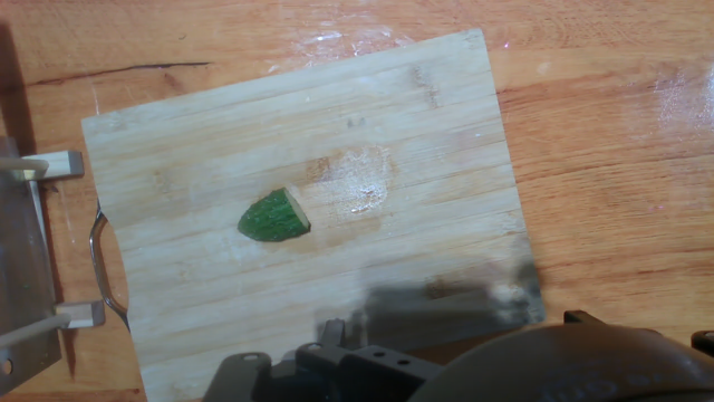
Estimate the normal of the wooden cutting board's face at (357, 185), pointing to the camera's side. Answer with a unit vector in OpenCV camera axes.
[-0.02, 0.02, -1.00]
